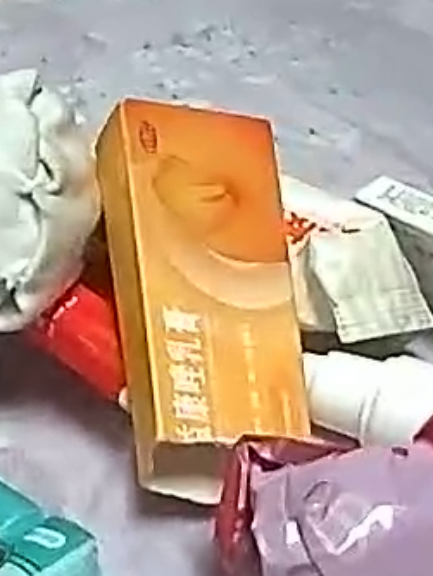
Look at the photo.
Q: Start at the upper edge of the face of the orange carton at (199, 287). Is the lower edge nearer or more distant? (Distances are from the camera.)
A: nearer
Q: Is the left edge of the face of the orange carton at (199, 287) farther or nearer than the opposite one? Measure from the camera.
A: nearer
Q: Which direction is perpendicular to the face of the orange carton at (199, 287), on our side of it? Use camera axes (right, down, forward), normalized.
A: [0.45, -0.45, -0.77]
